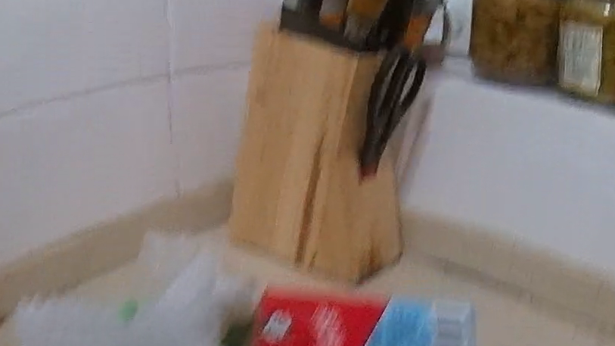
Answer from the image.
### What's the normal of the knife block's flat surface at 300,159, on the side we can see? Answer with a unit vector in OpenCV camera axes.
(-0.65, 0.22, -0.73)

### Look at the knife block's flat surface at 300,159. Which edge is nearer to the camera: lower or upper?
The upper edge

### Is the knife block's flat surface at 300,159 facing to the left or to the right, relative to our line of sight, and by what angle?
42° to the left

